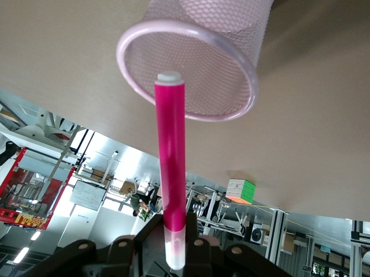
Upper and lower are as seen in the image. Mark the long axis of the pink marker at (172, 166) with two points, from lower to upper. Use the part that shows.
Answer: (177, 269) and (168, 71)
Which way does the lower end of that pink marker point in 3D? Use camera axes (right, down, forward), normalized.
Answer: [0.01, 0.89, 0.45]
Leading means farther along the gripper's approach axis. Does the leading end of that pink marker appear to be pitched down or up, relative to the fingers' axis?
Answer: down
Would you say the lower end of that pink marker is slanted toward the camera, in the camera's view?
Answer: no
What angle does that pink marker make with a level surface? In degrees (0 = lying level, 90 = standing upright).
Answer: 40°
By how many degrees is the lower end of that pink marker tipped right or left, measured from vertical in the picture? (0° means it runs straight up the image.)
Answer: right by 3°
